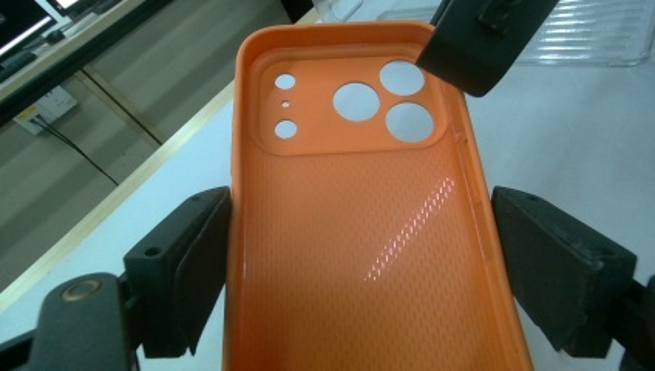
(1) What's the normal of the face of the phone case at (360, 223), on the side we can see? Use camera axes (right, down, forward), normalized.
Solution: x=0.01, y=-0.37, z=-0.93
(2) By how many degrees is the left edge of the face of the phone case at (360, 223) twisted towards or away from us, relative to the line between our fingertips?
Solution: 1° towards
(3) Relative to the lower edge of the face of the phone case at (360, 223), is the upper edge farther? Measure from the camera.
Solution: Yes
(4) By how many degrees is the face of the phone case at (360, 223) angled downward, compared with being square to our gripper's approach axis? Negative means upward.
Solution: -40
